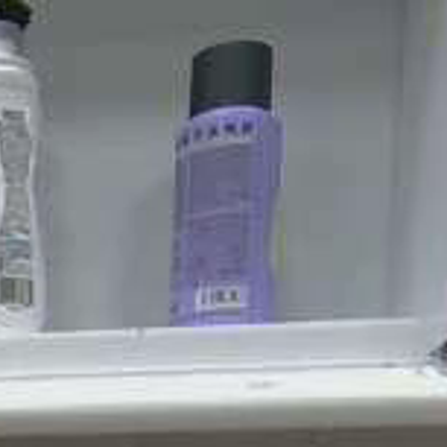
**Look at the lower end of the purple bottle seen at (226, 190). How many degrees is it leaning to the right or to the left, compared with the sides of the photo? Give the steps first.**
Ends: lower (216, 324); upper (236, 43)
Result: Left by 4°.

